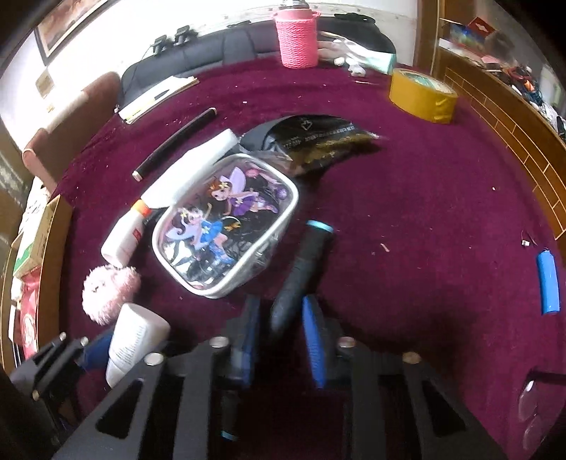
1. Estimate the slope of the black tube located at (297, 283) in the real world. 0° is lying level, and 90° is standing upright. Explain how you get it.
Ends: upper (322, 222); lower (270, 342)
Axis, lower to upper (right, down, forward): (0.40, -0.81, 0.42)
Up: (-0.10, -0.53, -0.84)
Result: 2 deg
